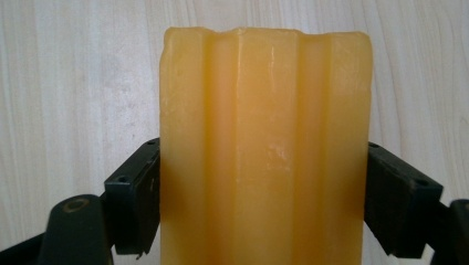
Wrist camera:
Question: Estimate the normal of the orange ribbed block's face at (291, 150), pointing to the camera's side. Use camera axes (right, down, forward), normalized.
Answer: x=0.07, y=0.02, z=-1.00

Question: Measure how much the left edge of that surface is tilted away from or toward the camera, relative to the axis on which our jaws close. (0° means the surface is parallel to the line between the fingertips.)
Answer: 4° toward

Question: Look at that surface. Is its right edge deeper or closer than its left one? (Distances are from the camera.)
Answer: deeper

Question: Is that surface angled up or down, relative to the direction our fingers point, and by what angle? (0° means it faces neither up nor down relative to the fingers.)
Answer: 17° up

